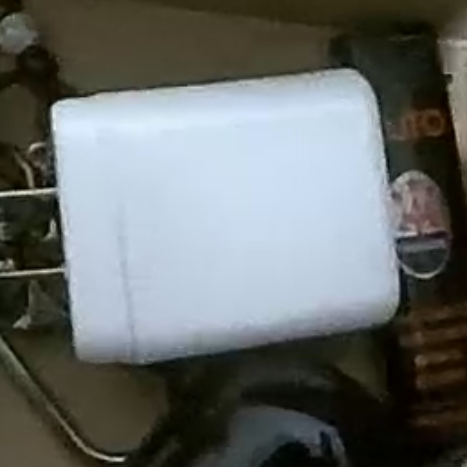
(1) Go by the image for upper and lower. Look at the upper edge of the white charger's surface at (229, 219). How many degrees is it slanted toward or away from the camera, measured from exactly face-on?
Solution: Toward by 1°
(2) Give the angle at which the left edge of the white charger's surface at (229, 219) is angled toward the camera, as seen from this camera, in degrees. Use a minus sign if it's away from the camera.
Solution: 6
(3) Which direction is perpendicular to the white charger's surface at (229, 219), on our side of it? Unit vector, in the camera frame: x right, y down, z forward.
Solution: (0.10, 0.03, -0.99)
